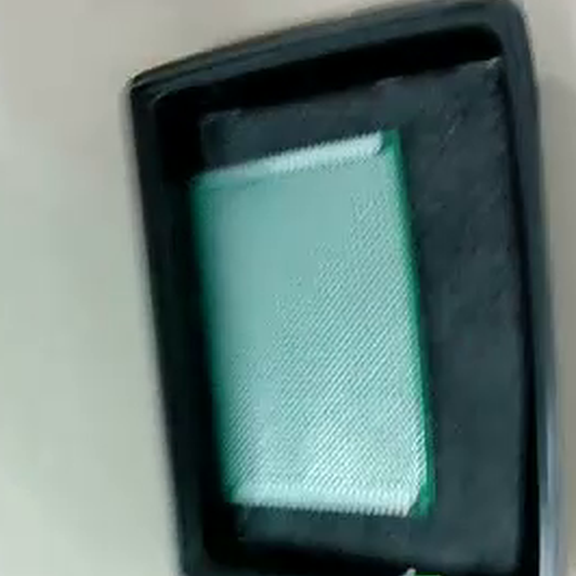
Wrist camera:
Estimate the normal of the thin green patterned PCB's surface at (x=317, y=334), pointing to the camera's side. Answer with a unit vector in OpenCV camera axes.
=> x=-0.46, y=0.02, z=-0.89
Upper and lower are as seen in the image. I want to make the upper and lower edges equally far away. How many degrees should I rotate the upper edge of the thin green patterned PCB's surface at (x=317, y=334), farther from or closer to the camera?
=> Turn it farther from the camera by 4°
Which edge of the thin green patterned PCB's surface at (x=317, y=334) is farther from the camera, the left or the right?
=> Left
